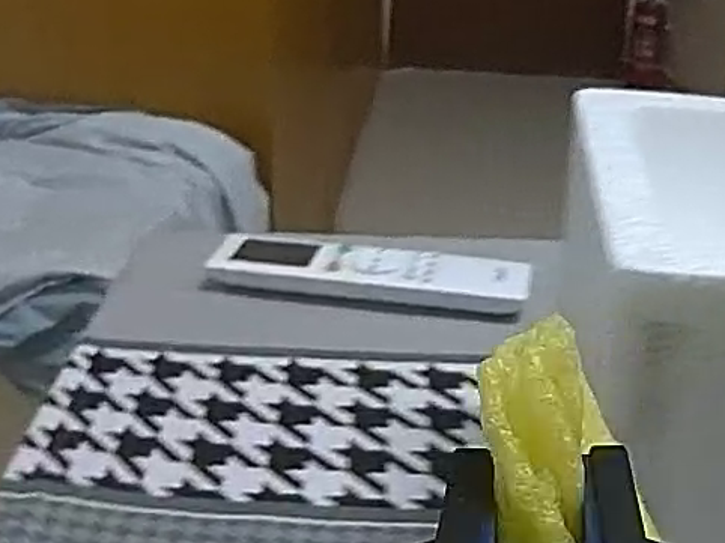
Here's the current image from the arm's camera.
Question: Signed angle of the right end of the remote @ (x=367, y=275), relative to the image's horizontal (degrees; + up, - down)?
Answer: -7

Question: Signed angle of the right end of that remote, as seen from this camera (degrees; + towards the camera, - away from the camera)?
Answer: 12

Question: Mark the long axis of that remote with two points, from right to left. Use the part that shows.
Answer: (x=531, y=293) and (x=204, y=255)

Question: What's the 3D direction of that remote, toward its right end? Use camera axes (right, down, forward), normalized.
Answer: x=0.97, y=0.11, z=-0.20

